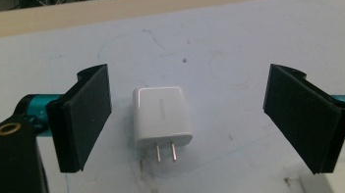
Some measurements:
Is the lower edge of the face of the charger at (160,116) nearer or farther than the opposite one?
nearer
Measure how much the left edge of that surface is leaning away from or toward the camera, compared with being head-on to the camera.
toward by 5°
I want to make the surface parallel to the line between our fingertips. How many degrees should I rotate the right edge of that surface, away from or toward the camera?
turn it toward the camera by 6°
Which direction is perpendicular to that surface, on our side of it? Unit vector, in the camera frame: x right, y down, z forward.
[0.12, -0.56, -0.82]
